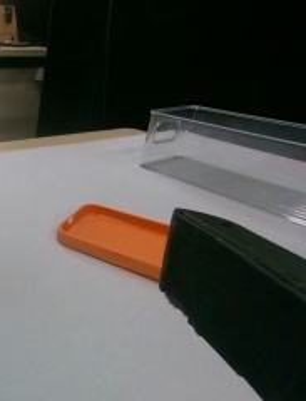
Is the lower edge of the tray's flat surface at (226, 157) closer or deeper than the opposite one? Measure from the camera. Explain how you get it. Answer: Normal (right, down, forward): x=-0.53, y=0.22, z=-0.82
Result: Deeper.
